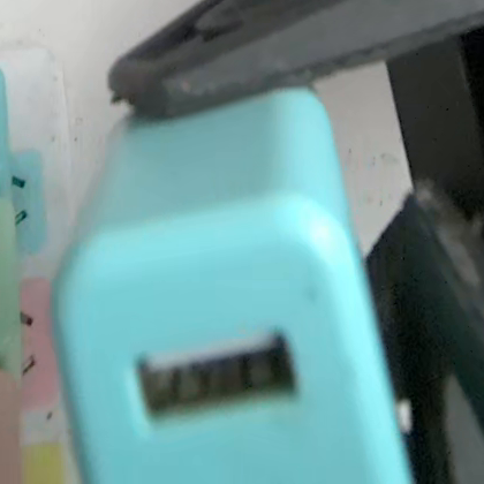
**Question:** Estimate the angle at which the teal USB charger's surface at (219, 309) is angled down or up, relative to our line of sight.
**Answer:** Down by 30°.

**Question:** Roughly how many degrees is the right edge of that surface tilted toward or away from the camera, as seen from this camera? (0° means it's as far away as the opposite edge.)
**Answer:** Toward by 1°.

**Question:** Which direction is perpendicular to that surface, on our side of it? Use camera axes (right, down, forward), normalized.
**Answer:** x=0.01, y=0.45, z=-0.89

